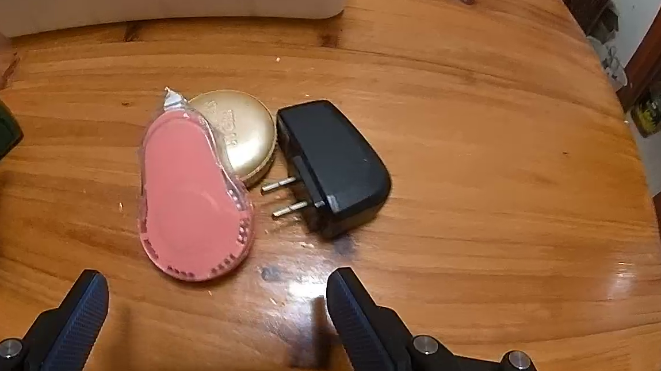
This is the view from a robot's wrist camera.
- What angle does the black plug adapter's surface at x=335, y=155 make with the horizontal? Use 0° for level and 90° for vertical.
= 2 degrees
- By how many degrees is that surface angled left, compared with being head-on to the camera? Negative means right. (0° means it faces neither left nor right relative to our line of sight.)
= -9
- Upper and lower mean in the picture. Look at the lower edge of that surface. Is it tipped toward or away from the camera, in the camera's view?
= toward
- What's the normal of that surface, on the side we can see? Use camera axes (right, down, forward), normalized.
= [0.13, -0.47, -0.87]
